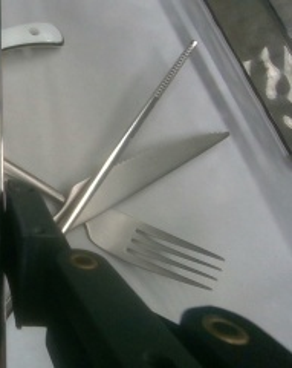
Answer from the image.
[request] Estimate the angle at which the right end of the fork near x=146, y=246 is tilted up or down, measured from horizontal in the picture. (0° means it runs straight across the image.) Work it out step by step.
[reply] Ends: right x=219, y=273; left x=86, y=223
Result: down by 20°
